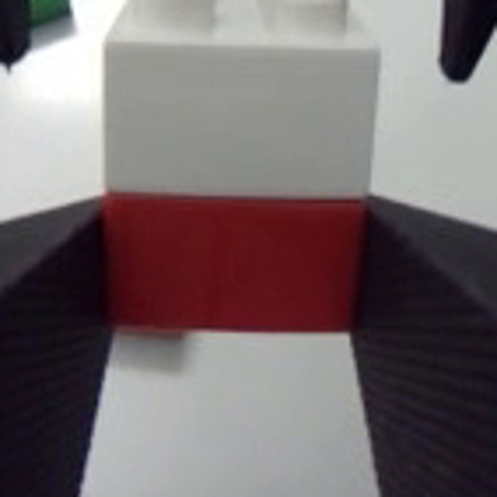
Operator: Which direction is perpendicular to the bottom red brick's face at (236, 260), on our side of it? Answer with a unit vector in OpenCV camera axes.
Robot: [0.04, 0.51, -0.86]
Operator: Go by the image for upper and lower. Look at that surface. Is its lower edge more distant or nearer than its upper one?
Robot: more distant
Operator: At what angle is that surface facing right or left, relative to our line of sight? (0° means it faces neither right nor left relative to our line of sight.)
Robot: right by 2°
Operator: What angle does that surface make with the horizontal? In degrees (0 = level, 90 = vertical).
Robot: 48°
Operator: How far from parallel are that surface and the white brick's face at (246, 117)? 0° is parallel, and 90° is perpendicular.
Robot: 3°
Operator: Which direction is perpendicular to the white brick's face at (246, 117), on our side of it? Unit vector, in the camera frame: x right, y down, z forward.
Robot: [0.02, 0.56, -0.83]
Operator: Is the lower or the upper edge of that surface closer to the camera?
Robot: the upper edge
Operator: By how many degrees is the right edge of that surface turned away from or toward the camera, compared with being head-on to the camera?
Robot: away from the camera by 1°
